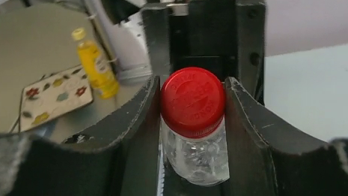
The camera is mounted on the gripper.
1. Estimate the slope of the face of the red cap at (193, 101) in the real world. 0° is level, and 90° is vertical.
34°
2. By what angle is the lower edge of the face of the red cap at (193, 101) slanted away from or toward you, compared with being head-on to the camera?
8° toward
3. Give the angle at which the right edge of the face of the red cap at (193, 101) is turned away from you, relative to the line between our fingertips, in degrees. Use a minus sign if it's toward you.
-1
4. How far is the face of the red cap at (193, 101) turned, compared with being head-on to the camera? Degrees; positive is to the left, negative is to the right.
2
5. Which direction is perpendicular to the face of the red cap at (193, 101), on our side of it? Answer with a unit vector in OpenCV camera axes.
(-0.10, -0.15, -0.98)
